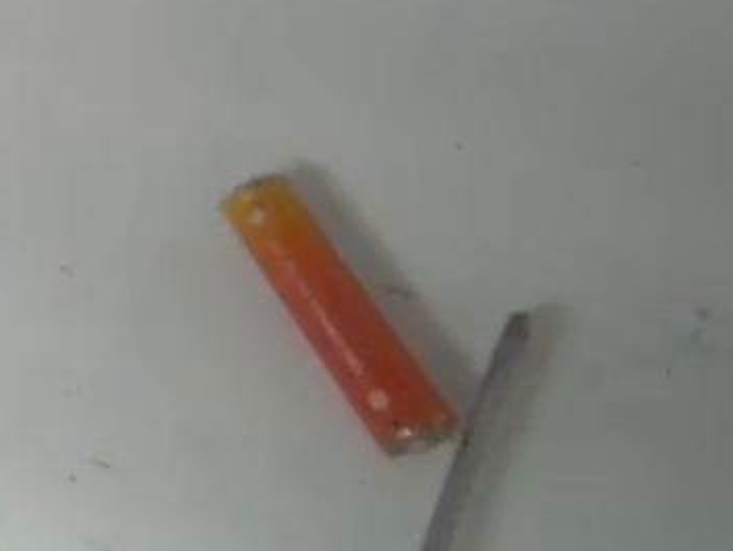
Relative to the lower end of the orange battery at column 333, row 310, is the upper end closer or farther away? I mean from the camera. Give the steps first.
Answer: Ends: upper column 247, row 182; lower column 425, row 448
Axis, lower to upper (right, down, forward): x=-0.48, y=-0.83, z=0.30
Result: Farther away
